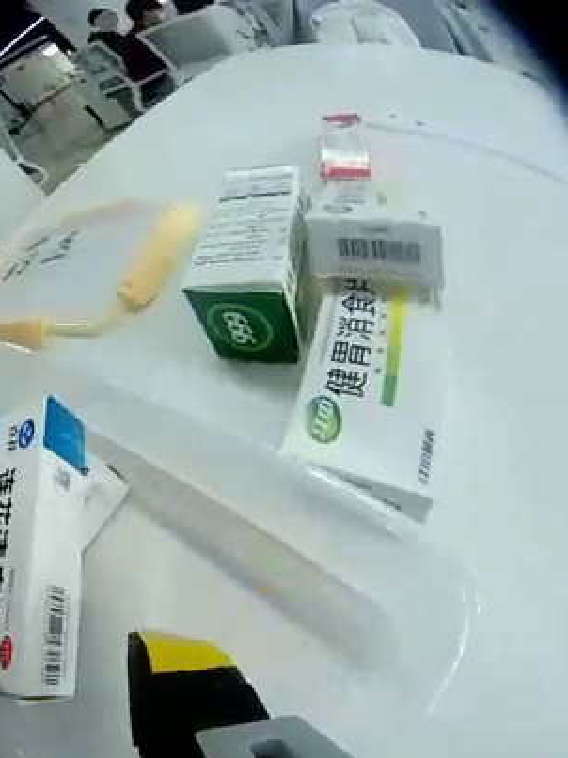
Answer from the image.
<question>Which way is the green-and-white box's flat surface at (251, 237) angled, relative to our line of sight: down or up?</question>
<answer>Up</answer>
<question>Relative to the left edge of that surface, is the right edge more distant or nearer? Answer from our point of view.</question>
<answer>Nearer</answer>
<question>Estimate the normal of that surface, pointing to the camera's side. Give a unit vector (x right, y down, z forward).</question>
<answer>[-0.15, -0.60, -0.79]</answer>
